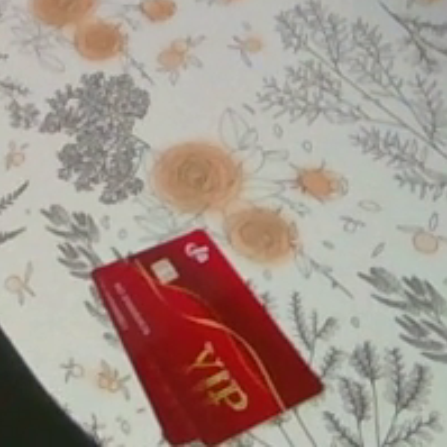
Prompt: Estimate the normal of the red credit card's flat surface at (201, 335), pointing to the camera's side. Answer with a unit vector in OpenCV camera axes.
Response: x=-0.06, y=-0.53, z=-0.85

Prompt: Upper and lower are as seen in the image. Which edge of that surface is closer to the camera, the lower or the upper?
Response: the lower edge

